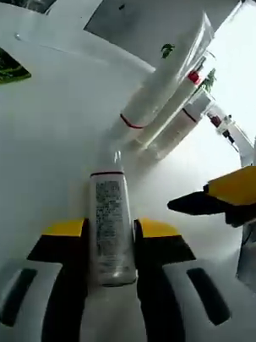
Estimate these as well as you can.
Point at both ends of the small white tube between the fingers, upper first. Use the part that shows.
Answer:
[107, 148] and [113, 285]
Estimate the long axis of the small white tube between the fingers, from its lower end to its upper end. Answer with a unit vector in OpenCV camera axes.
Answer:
[-0.09, -0.87, 0.49]
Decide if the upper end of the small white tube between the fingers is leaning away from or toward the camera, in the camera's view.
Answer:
away
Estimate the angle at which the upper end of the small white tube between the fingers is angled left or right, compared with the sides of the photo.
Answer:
2 degrees left
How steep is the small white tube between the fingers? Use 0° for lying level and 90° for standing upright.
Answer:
9 degrees
